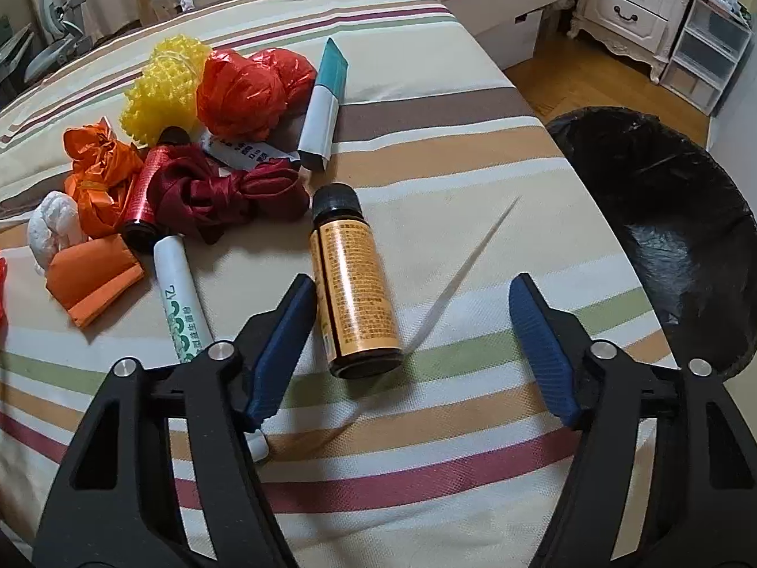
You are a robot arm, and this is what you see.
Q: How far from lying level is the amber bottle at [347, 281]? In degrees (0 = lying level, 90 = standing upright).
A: 6°
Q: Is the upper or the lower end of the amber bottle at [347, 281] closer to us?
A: The lower end
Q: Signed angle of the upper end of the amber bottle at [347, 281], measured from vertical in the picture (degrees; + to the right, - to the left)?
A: -9
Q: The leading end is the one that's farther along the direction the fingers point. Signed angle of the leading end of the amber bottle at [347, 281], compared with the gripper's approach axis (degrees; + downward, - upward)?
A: -31
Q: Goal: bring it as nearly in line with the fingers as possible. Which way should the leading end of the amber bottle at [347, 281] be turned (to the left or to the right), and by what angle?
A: Turn it 16° to the right
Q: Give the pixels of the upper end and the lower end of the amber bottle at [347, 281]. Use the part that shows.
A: [334, 182] and [365, 377]
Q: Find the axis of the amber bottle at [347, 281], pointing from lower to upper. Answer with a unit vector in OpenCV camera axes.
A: [-0.18, -0.86, 0.49]
